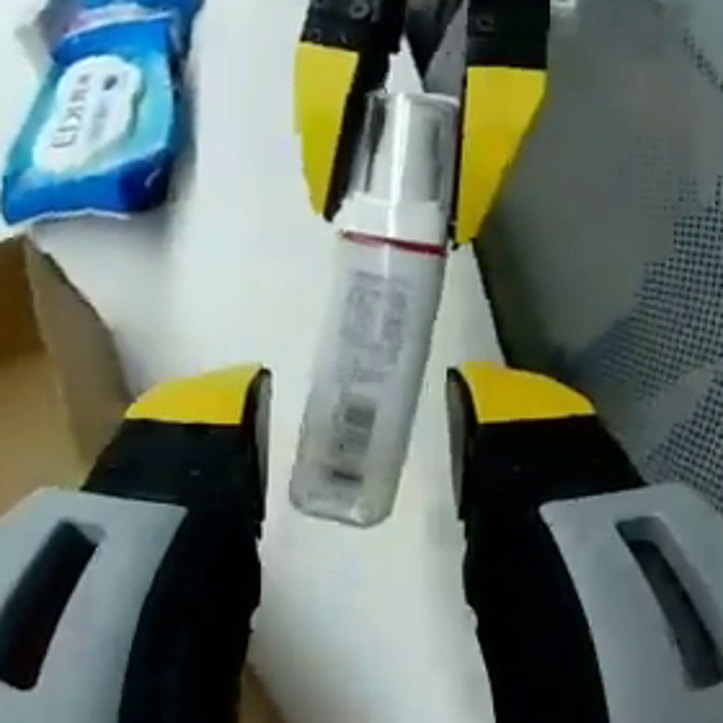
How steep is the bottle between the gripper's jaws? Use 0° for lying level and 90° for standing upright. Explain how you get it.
Ends: lower (337, 522); upper (416, 92)
Axis, upper to lower (right, down, forward): x=-0.18, y=0.97, z=0.15
Up: x=-0.01, y=-0.35, z=-0.94
Result: 29 degrees
